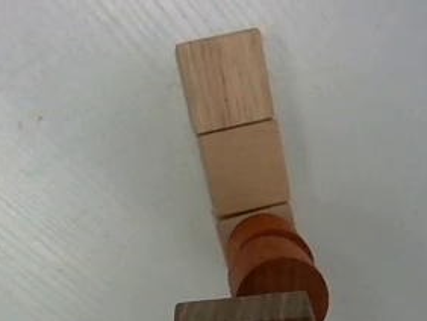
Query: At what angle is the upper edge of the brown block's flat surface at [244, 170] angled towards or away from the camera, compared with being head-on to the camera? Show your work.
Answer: Normal (right, down, forward): [0.07, 0.10, -0.99]
Result: towards by 6 degrees
